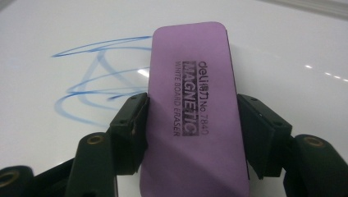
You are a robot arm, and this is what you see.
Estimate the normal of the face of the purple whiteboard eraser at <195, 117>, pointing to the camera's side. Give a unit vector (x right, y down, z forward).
[-0.14, -0.37, -0.92]
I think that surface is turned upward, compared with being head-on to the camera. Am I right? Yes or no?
Yes
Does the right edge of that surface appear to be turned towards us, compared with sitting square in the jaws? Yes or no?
Yes
